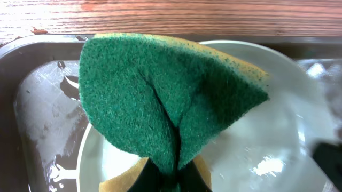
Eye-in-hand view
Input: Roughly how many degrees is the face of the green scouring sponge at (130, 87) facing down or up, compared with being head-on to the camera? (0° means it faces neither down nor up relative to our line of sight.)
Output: 7 degrees down
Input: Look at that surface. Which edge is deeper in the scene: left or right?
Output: The left edge
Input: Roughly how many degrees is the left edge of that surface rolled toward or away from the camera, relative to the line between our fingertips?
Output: 7 degrees away from the camera
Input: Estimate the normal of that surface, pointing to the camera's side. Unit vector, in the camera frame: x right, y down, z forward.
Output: [-0.13, 0.16, -0.98]
